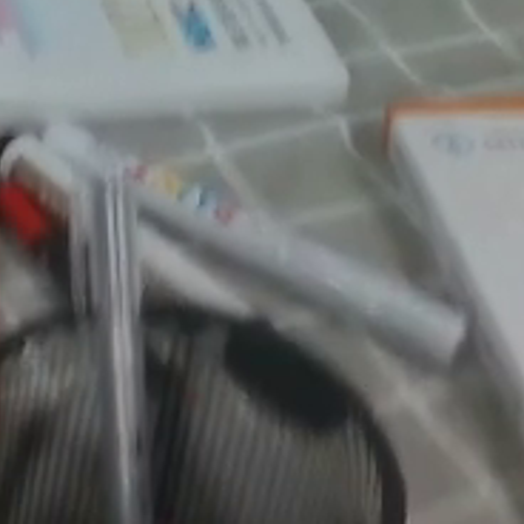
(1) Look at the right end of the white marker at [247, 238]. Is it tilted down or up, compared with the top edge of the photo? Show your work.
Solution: Ends: right [459, 350]; left [45, 132]
Result: down
